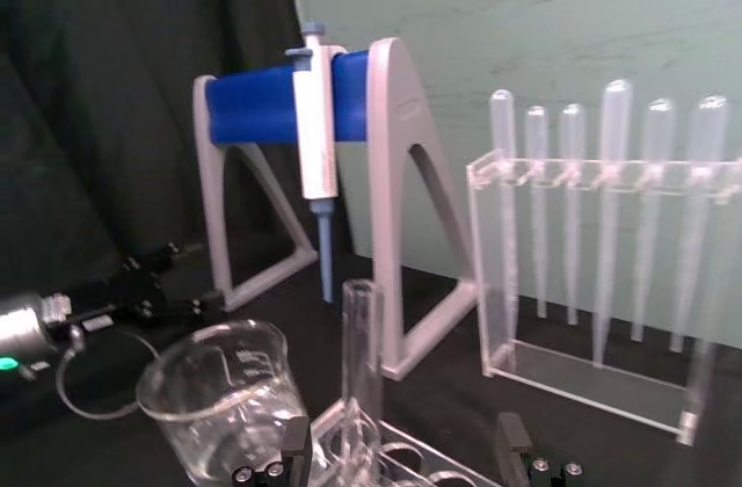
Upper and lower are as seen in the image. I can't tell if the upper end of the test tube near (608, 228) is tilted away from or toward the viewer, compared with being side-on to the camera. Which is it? toward
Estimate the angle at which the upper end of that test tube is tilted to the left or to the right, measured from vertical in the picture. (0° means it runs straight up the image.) 3° right
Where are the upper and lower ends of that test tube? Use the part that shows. (616, 80) and (600, 366)
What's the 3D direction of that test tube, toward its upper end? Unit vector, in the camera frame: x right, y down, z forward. x=-0.23, y=-0.84, z=-0.49
